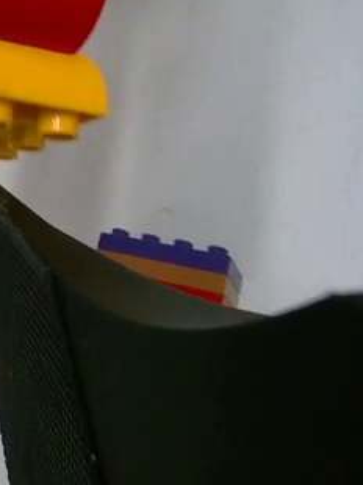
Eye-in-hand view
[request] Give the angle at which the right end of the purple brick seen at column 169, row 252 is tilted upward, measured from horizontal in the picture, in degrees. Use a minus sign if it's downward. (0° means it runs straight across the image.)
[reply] -11
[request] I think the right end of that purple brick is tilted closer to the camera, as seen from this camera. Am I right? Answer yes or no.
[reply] yes
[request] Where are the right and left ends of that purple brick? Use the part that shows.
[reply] column 244, row 266 and column 100, row 238
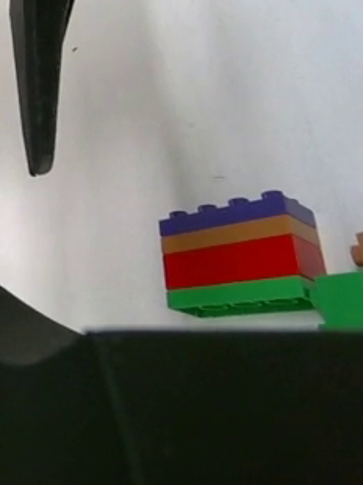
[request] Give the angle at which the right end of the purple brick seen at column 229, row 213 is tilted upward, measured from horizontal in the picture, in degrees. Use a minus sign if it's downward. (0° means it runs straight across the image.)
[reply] 11
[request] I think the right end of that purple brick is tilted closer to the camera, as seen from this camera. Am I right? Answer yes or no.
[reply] yes
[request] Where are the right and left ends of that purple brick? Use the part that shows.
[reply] column 308, row 197 and column 158, row 227
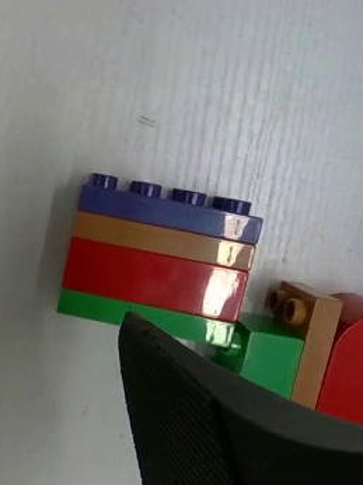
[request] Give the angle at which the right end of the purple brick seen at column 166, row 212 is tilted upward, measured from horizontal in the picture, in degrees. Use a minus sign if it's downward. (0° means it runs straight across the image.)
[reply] -12
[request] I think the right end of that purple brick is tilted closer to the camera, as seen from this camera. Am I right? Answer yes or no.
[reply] no
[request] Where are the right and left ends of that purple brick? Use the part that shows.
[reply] column 260, row 232 and column 80, row 194
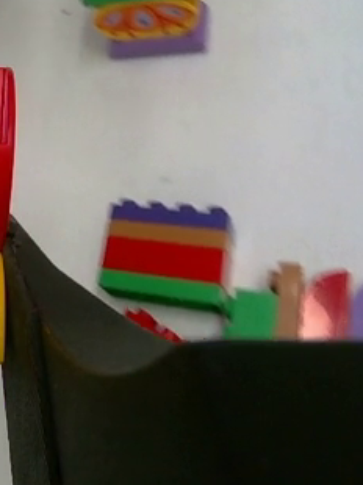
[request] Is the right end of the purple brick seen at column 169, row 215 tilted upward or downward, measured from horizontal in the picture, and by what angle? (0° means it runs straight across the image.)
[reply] 5 degrees down
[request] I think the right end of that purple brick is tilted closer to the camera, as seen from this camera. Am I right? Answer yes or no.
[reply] yes
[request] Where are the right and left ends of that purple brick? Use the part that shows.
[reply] column 229, row 220 and column 112, row 210
